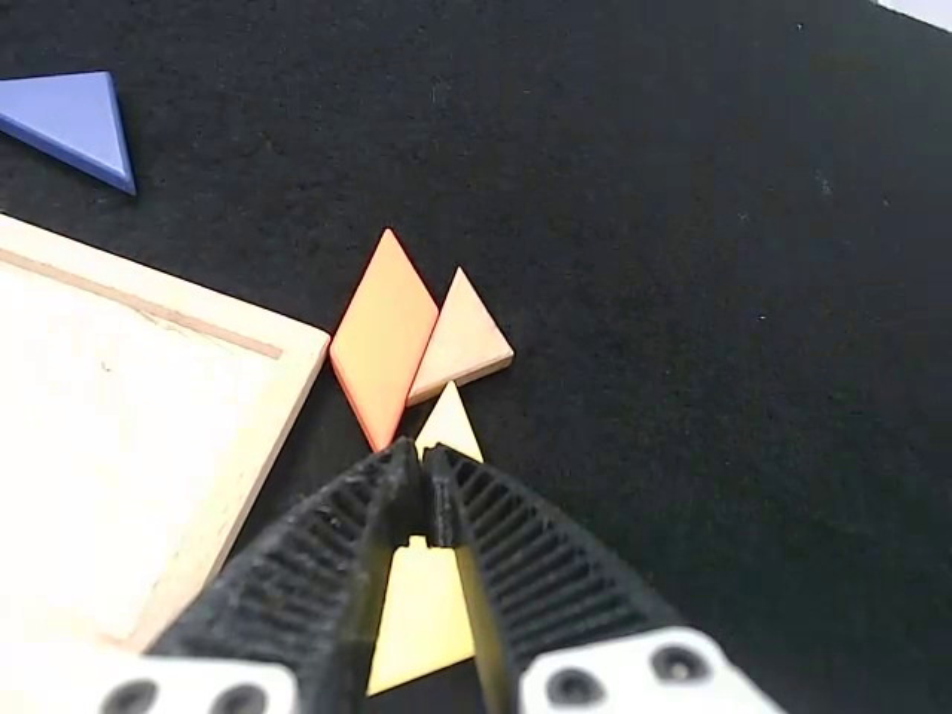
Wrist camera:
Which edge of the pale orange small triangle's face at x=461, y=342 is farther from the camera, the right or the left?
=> right
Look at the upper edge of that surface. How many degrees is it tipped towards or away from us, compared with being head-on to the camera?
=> away by 28°
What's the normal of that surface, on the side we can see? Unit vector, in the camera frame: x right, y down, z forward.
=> [0.18, -0.45, -0.88]
